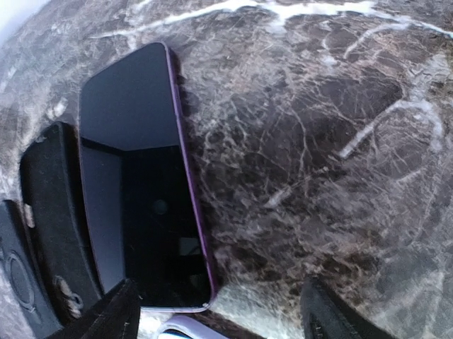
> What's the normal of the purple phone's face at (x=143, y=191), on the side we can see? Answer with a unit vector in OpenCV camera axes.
[-0.27, -0.07, -0.96]
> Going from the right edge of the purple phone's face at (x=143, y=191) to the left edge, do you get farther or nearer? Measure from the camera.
Farther.
